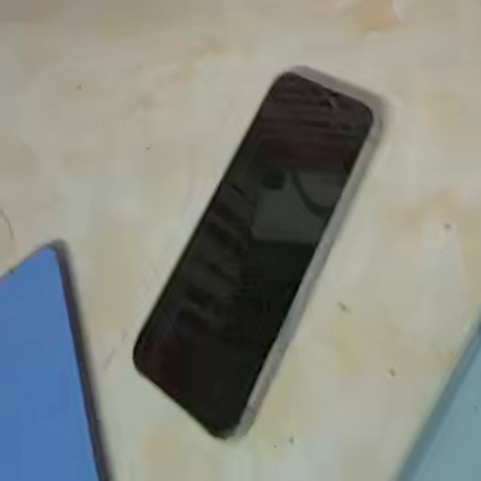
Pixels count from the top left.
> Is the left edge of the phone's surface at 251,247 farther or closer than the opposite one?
Farther.
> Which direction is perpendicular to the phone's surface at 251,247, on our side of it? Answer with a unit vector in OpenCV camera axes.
[-0.48, -0.32, -0.82]
